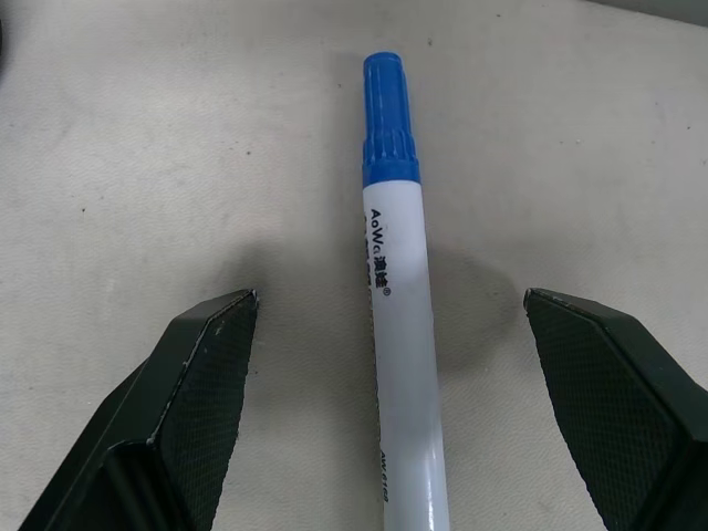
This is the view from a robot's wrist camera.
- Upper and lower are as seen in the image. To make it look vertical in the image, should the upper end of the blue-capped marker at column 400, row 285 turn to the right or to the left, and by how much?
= Turn it right by 4°.
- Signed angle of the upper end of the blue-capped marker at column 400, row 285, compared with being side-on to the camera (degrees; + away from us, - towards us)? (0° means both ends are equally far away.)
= 9
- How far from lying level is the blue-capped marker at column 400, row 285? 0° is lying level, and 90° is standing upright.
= 0°.
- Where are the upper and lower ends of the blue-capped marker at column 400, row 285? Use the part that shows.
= column 384, row 52 and column 417, row 530
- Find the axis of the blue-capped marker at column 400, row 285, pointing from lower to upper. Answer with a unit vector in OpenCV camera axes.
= (-0.05, -0.98, 0.17)
